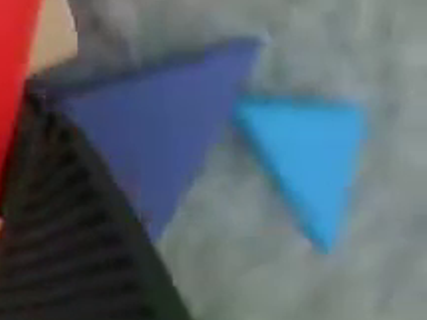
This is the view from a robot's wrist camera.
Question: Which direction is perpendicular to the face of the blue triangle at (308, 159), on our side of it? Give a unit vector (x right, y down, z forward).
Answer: (0.53, 0.38, -0.76)

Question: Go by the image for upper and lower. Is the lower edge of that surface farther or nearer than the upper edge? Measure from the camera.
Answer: farther

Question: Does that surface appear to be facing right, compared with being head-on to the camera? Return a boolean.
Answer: true

